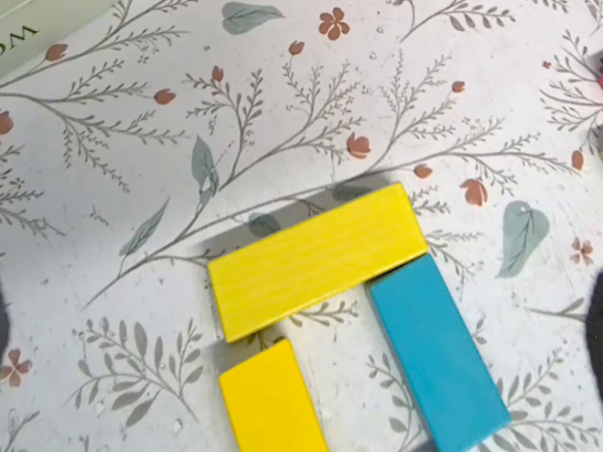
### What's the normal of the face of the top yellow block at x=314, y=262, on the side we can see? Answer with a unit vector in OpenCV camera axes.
(0.03, -0.13, -0.99)

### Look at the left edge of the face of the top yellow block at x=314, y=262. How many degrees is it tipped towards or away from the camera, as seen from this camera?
3 degrees towards.

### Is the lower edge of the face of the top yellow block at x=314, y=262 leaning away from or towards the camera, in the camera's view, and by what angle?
5 degrees towards.

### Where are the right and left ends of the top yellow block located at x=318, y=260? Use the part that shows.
x=414, y=213 and x=217, y=310

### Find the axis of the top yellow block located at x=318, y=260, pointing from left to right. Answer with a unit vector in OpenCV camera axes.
(0.92, -0.38, 0.08)

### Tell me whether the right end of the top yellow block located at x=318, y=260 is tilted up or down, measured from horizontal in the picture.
Up.

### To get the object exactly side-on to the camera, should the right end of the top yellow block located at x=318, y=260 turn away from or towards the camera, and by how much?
Turn it 5 degrees towards the camera.

